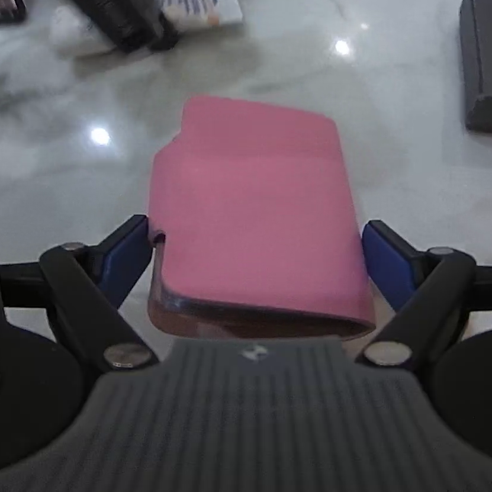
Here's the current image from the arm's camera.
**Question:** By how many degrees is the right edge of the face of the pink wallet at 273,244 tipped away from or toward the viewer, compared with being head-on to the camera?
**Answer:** away by 11°

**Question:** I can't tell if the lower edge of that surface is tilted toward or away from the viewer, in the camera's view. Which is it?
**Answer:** toward

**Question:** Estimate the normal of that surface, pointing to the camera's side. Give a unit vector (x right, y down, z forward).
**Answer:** [0.13, -0.31, -0.94]

